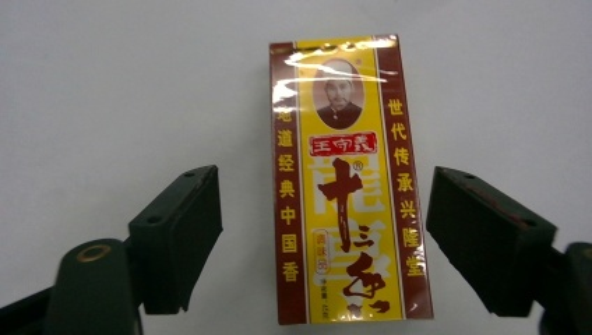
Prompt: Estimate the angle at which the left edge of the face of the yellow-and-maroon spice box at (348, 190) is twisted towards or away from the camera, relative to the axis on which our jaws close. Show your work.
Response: Normal (right, down, forward): (-0.07, -0.19, -0.98)
Line between the fingertips: (1.00, 0.00, 0.00)
Result: 4 deg away

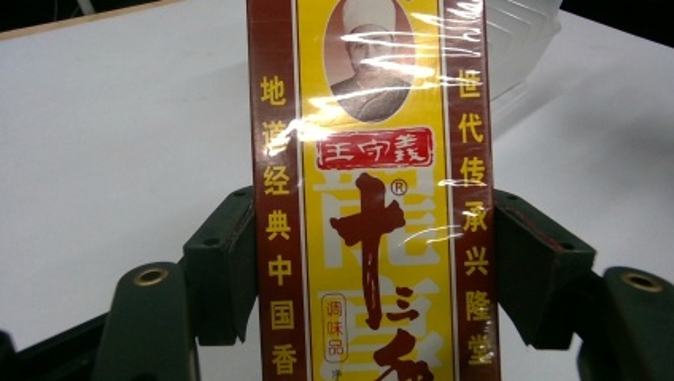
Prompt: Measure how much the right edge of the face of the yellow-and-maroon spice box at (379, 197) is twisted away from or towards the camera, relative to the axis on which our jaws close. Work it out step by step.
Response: Normal (right, down, forward): (-0.01, -0.03, -1.00)
Line between the fingertips: (1.00, 0.00, 0.00)
Result: 0 deg

